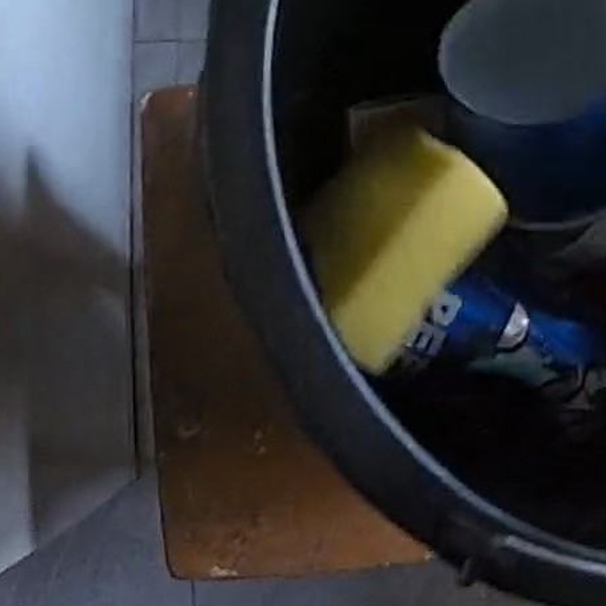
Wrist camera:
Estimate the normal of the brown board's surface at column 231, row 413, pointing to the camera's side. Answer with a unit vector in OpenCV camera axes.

(0.06, -0.07, -1.00)

